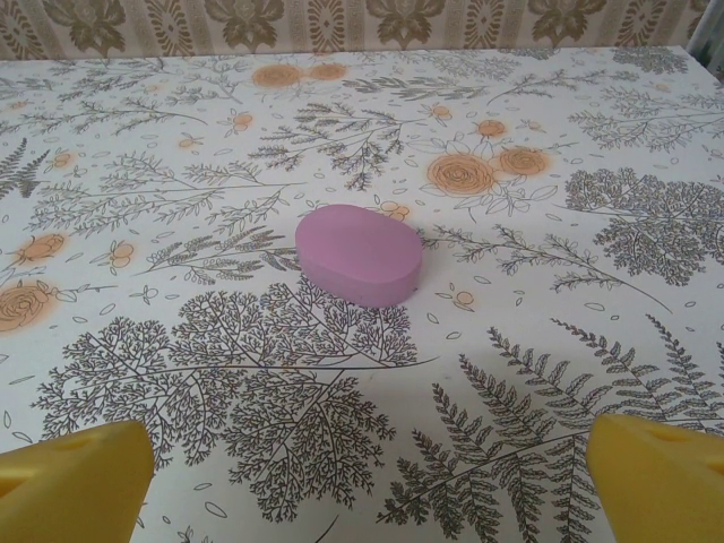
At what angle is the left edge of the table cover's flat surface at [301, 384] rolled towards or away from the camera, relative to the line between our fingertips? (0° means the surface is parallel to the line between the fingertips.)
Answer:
0°
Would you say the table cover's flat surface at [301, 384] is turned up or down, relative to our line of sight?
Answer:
up
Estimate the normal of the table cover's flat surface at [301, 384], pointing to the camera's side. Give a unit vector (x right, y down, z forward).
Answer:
x=-0.02, y=-0.65, z=-0.76
